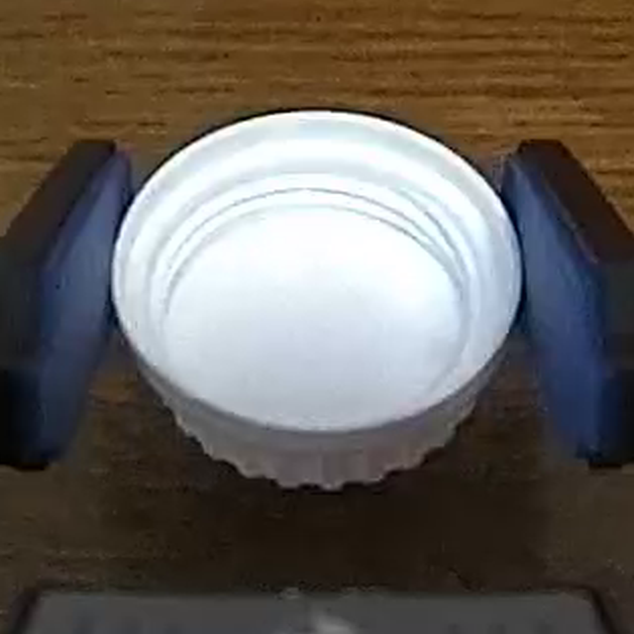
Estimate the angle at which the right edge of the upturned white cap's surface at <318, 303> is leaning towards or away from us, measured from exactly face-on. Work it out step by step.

Normal (right, down, forward): x=0.10, y=-0.31, z=-0.95
Result: Away from us by 6°.

